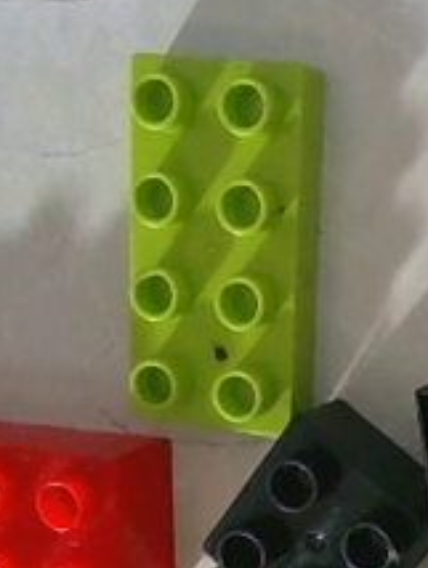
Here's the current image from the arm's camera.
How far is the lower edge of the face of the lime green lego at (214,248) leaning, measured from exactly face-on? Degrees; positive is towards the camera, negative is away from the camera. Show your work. Normal (right, down, forward): (-0.42, 0.07, -0.90)
Result: -3
